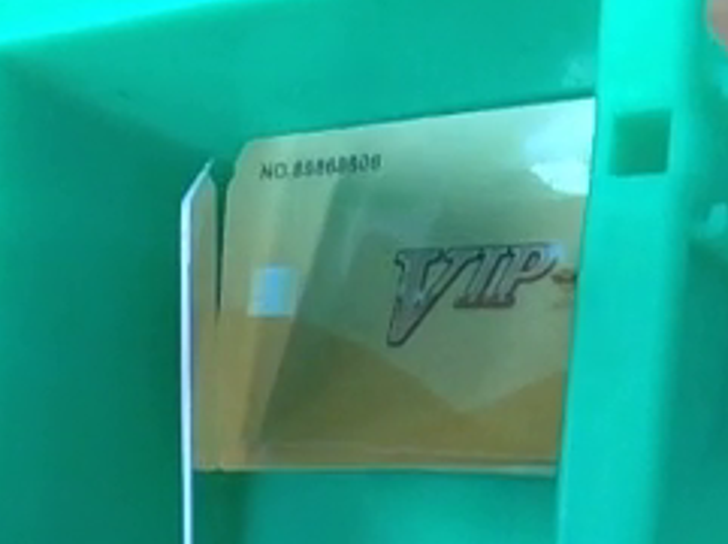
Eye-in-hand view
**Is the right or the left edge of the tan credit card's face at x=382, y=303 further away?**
left

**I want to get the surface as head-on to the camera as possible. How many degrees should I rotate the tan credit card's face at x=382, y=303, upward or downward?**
turn it down by 11°

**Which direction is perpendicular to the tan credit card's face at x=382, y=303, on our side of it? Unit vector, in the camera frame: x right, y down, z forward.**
x=-0.53, y=-0.17, z=-0.83

